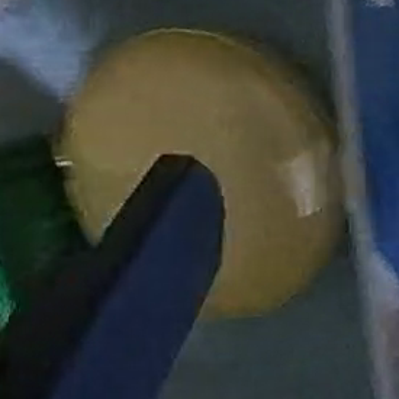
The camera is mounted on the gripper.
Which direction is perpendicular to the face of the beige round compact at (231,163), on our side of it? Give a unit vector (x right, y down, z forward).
[-0.25, 0.26, -0.93]
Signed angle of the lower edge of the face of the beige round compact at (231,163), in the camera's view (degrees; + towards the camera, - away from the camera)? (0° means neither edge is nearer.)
-13
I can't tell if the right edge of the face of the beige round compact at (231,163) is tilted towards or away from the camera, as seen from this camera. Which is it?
towards the camera
